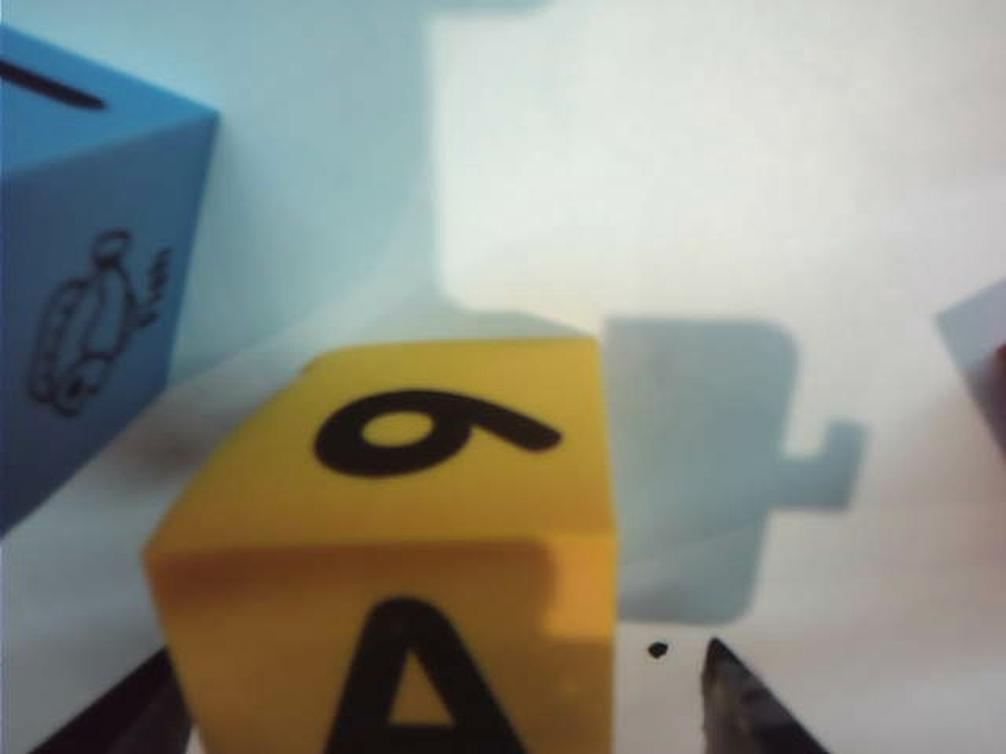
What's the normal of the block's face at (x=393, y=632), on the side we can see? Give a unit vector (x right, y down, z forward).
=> x=-0.07, y=0.42, z=-0.90
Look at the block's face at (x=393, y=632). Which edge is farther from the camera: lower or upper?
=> lower
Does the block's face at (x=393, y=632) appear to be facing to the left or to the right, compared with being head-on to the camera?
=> left
